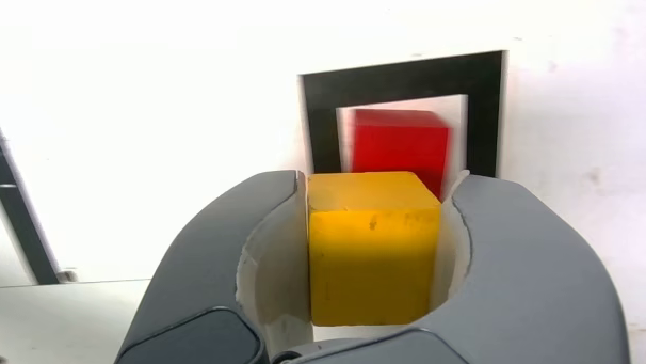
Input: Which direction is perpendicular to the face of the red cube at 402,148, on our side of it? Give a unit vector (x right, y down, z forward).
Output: (-0.06, 0.26, -0.96)
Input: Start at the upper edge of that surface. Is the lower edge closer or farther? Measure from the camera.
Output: farther
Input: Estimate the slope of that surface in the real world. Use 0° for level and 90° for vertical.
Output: 4°
